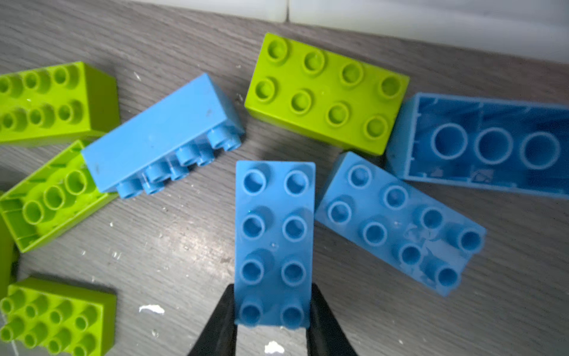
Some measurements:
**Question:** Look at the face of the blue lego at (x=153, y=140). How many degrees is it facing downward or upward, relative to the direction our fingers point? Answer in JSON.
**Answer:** {"direction": "up", "degrees": 23}

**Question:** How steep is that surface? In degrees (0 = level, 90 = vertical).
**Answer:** 2°

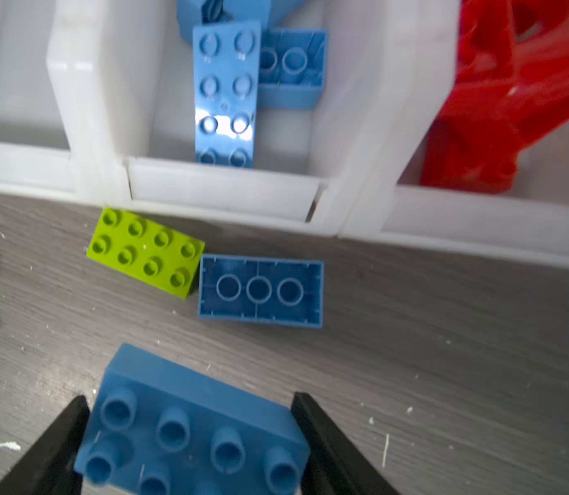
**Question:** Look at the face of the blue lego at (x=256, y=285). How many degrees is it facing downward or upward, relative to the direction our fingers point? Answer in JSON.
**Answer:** {"direction": "up", "degrees": 30}

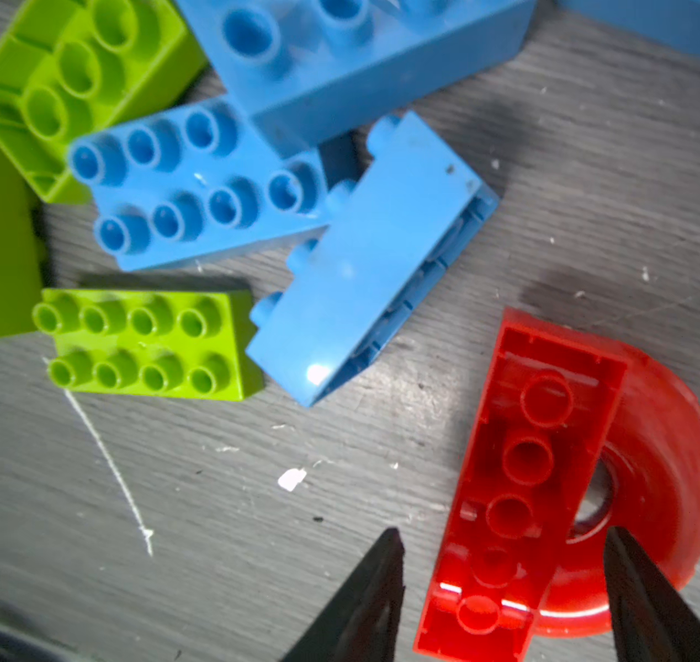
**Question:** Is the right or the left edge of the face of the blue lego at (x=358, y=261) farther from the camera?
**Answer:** the left edge

